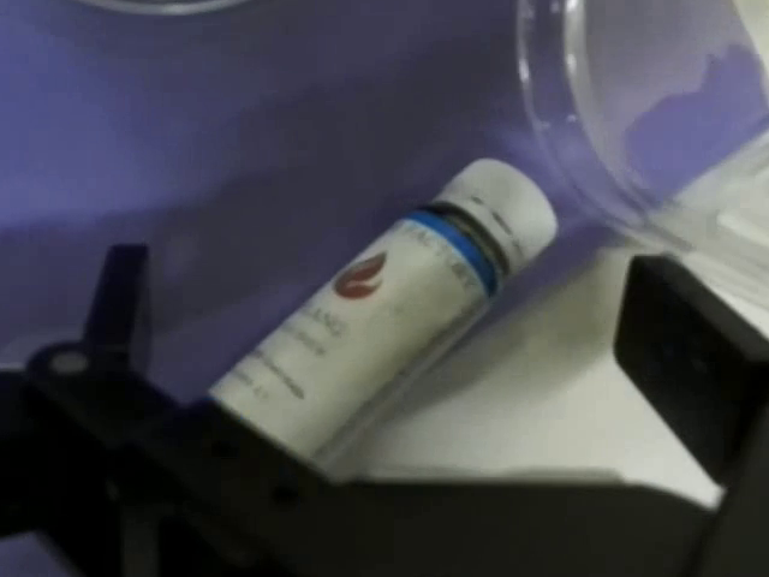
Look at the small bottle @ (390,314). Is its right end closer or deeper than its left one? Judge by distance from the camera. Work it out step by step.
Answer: Ends: right (534,184); left (248,442)
Axis, left to right (right, down, forward): [0.70, -0.63, 0.33]
Result: Deeper.
